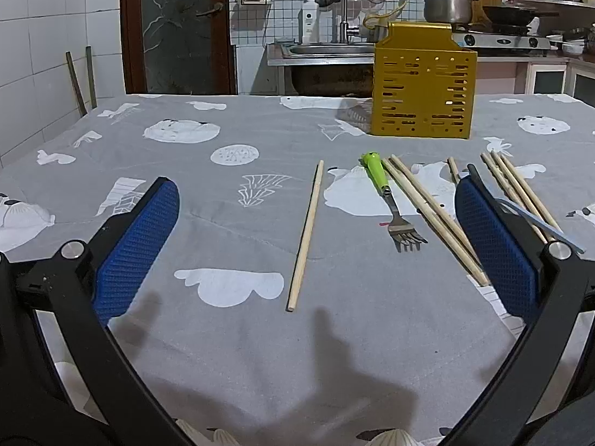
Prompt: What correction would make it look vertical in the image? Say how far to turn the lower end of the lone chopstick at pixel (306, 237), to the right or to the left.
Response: Turn it to the right by 12 degrees.

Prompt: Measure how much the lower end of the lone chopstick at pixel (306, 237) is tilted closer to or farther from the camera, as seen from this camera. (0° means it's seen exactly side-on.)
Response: Closer to the camera by 55 degrees.

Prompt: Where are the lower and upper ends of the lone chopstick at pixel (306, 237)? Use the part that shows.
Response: (289, 312) and (322, 160)

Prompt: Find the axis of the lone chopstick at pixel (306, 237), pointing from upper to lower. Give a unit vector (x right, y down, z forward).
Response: [-0.15, 0.58, -0.80]

